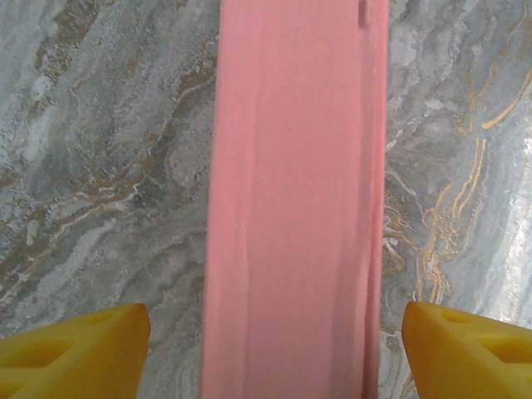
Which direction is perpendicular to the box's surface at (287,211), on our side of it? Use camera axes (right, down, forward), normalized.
[-0.18, -0.06, -0.98]
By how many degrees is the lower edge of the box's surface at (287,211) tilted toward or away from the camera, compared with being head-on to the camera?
2 degrees toward the camera
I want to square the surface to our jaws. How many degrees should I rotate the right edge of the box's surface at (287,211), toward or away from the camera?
Turn it 9 degrees away from the camera
